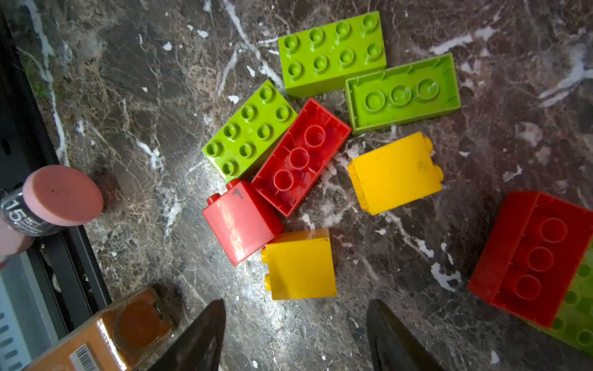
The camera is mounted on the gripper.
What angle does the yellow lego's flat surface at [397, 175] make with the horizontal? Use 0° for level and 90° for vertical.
1°.
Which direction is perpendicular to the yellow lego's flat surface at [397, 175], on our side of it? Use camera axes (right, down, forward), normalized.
x=-0.12, y=-0.01, z=-0.99
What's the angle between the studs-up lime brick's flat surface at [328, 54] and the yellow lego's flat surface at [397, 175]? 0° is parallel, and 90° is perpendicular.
0°.
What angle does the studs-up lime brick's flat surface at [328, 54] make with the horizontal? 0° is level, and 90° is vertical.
1°.
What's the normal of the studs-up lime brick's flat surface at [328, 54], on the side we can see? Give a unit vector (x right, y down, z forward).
x=-0.12, y=0.00, z=-0.99
